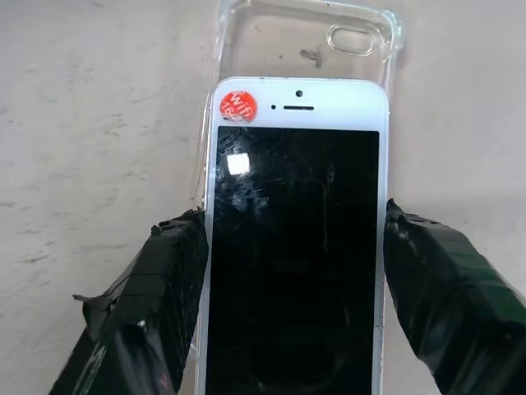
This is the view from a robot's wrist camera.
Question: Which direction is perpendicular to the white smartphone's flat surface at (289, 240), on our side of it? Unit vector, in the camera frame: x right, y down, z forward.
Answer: (-0.01, -0.05, -1.00)

